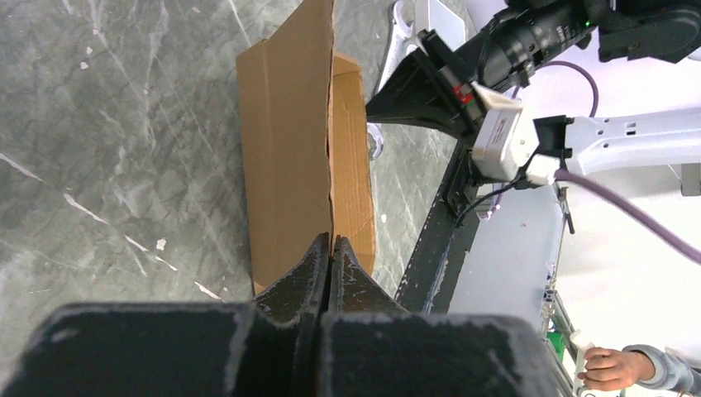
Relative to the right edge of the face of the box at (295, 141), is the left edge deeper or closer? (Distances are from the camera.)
Deeper
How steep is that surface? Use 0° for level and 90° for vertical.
77 degrees
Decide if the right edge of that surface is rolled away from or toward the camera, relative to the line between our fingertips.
Toward
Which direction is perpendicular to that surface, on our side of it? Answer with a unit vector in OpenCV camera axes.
x=-0.84, y=0.07, z=-0.54
